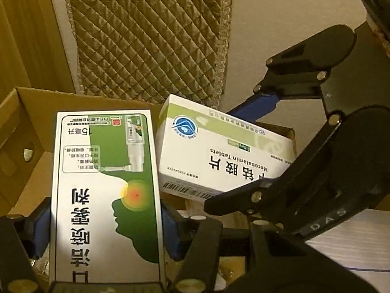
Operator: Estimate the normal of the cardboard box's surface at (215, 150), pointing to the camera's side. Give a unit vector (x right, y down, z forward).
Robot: x=0.41, y=-0.52, z=-0.75
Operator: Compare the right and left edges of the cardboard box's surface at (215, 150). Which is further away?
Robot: right
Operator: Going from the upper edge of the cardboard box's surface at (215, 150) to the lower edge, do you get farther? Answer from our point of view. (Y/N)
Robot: N
